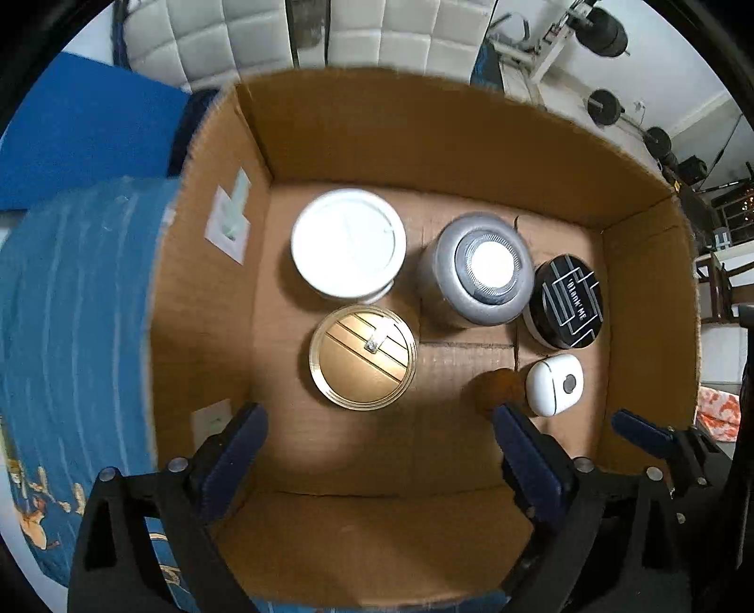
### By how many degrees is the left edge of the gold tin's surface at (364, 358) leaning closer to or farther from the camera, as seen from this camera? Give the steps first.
Normal (right, down, forward): x=0.11, y=-0.10, z=-0.99
Result: closer by 4°

